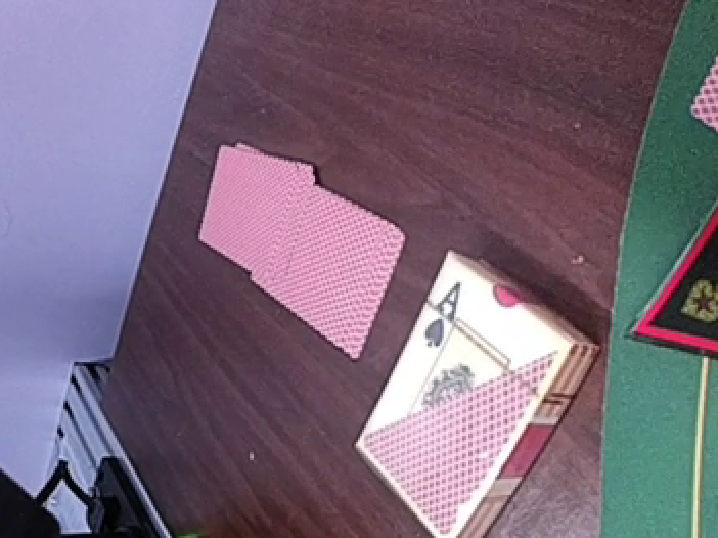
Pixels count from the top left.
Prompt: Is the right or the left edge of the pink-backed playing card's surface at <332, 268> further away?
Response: the left edge

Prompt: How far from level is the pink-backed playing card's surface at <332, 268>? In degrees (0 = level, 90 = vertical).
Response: 1°

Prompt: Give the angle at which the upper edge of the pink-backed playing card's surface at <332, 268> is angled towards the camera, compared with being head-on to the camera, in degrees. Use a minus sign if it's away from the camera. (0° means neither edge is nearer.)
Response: -12

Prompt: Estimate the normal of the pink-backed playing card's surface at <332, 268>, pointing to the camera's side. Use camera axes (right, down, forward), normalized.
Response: (-0.71, -0.15, -0.69)

